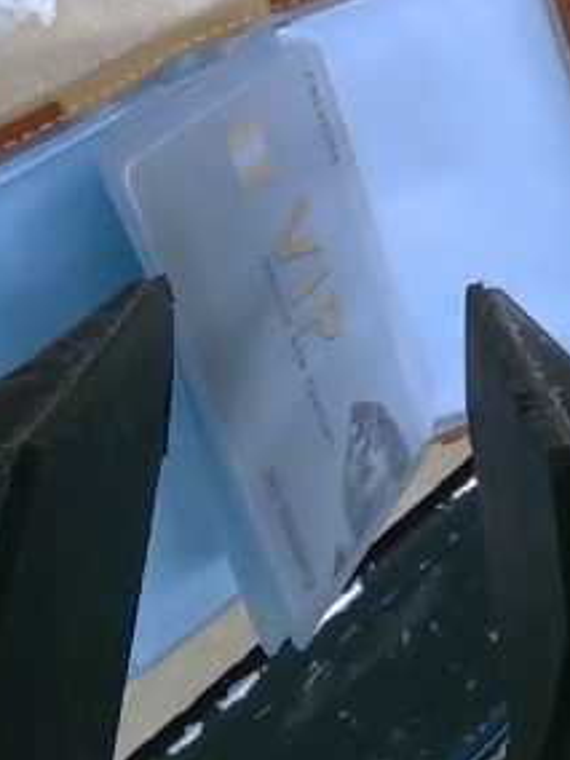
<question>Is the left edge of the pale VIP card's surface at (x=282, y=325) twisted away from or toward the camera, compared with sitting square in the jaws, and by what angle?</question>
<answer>56 degrees toward</answer>
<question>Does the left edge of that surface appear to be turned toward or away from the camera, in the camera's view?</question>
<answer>toward</answer>
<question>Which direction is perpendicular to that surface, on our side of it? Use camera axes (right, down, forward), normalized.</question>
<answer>(0.79, 0.06, -0.61)</answer>
